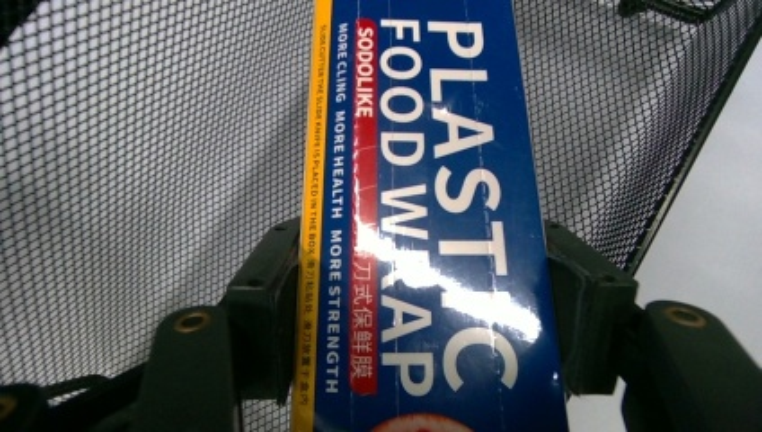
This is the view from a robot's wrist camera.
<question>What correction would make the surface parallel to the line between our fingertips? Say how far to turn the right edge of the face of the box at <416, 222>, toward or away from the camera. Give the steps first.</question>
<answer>Normal (right, down, forward): x=-0.02, y=-0.29, z=-0.96
Line between the fingertips: x=1.00, y=0.01, z=0.01
Result: Turn it away from the camera by 2°</answer>
